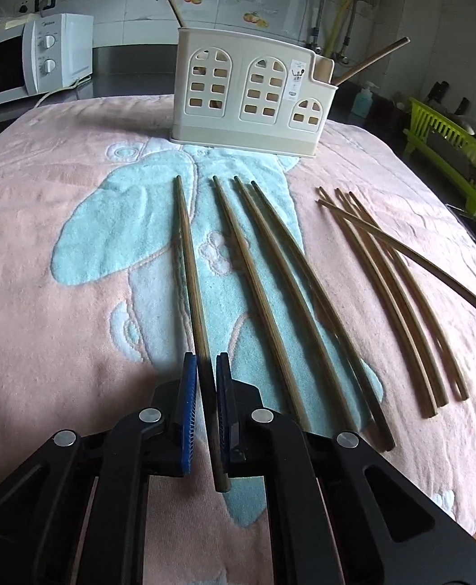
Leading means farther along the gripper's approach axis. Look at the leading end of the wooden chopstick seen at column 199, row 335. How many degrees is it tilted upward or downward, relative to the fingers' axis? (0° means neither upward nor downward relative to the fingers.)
upward by 38°
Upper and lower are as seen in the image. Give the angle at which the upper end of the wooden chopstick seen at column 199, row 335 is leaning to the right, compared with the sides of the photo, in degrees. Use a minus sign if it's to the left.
-8
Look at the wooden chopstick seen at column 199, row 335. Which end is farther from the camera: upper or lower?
the upper end
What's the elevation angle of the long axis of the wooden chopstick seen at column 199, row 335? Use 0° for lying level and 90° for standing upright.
0°
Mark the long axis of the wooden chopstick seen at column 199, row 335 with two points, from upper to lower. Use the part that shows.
column 179, row 175 and column 223, row 492
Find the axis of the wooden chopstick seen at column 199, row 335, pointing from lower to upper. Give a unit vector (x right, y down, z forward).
x=-0.20, y=-0.80, z=0.57
